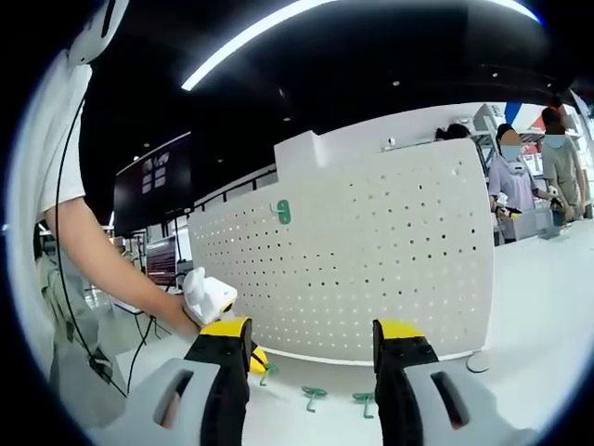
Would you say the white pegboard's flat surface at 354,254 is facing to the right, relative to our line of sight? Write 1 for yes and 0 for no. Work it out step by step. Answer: Normal (right, down, forward): (-0.49, 0.04, -0.87)
Result: 0
